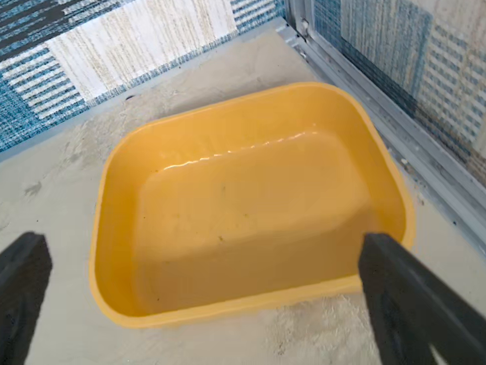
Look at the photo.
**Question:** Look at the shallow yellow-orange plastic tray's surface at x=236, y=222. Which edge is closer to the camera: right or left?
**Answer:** Right

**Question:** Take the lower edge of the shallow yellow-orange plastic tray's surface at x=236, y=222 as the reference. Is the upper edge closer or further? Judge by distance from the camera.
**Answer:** Further

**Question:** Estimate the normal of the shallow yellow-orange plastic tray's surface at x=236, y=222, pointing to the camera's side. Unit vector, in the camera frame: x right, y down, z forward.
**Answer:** x=-0.17, y=-0.48, z=-0.86

